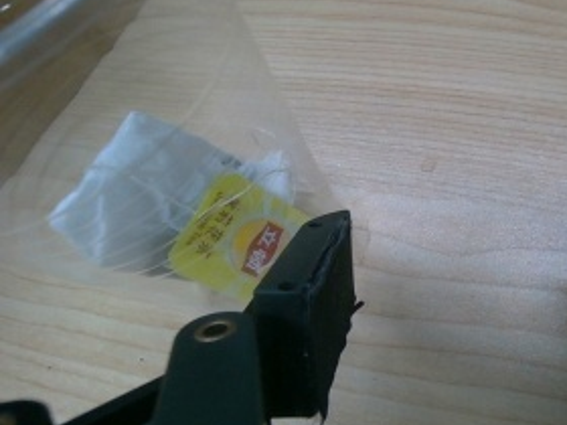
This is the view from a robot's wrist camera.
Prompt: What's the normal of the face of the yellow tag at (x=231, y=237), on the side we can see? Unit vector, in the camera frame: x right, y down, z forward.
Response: [0.32, 0.03, -0.95]

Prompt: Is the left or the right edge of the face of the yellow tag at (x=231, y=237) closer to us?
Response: left

